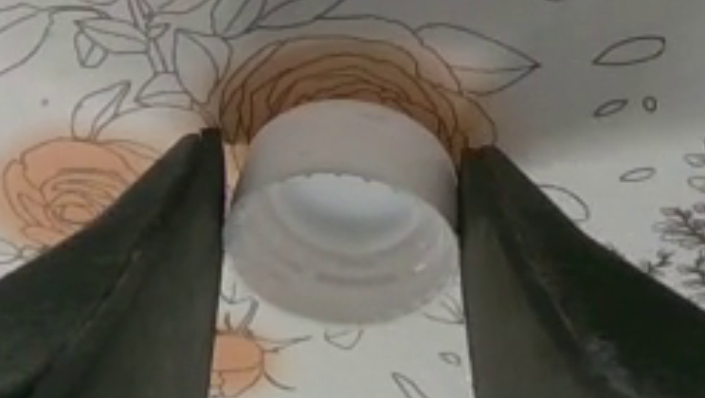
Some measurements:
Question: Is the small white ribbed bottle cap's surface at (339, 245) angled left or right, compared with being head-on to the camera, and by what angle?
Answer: 7° left

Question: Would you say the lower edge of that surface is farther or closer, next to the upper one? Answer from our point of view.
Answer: Farther

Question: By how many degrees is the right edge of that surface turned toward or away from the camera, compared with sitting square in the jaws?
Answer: 5° toward the camera

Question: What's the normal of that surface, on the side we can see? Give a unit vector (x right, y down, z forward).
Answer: x=-0.09, y=0.56, z=-0.82

